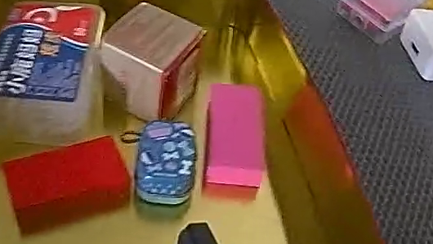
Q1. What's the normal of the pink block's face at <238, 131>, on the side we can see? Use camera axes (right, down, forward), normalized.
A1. x=0.10, y=-0.63, z=-0.77

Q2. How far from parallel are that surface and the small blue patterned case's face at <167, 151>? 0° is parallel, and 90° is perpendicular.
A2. 1°

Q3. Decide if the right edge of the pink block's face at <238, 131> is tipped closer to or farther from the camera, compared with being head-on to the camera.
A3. farther

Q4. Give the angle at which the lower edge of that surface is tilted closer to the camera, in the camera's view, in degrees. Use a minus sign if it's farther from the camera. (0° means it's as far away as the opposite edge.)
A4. 39

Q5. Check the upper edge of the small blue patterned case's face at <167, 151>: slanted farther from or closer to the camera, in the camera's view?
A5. farther

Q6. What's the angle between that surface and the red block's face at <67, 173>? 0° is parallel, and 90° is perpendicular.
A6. 3°

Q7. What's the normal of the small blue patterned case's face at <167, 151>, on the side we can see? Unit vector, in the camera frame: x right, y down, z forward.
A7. x=0.12, y=-0.64, z=-0.76

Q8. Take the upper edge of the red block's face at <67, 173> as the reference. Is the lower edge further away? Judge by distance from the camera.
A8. nope

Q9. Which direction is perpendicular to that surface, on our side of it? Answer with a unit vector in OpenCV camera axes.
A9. x=0.14, y=-0.60, z=-0.79

